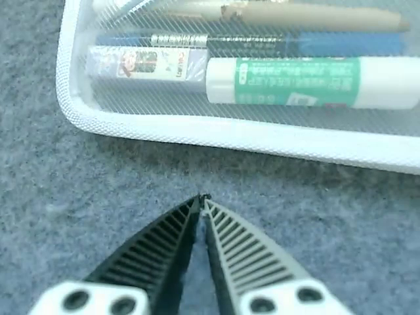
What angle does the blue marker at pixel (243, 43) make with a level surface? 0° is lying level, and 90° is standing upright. 1°.
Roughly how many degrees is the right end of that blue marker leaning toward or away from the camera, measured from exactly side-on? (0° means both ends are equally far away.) Toward by 12°.
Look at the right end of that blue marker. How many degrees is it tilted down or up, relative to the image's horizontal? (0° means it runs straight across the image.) Down by 2°.
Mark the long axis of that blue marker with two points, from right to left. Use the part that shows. (404, 49) and (95, 38)
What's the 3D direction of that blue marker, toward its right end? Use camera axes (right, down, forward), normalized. [0.96, 0.13, -0.25]
